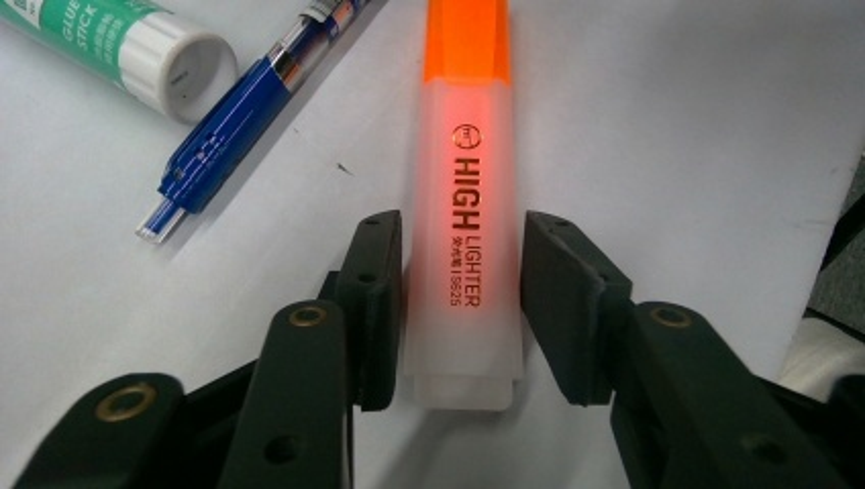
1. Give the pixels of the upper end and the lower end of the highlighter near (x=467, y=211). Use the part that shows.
(x=476, y=0) and (x=457, y=409)
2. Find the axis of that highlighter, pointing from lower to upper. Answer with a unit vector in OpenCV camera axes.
[0.06, -0.96, 0.27]
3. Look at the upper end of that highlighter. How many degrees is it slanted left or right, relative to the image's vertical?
right by 3 degrees
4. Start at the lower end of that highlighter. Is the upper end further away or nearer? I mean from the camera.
further away
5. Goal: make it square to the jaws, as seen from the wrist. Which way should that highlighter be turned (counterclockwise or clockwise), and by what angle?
turn it counterclockwise by 4 degrees
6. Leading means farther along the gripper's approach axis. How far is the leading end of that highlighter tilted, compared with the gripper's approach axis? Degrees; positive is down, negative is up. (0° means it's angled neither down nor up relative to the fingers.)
-56
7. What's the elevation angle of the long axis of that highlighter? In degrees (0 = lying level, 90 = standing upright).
4 degrees
